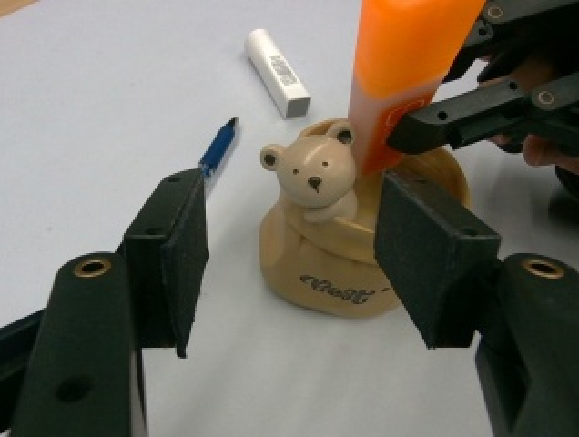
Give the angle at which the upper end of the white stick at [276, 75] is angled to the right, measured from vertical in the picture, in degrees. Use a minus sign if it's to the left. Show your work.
Ends: upper [249, 33]; lower [302, 115]
Result: -33
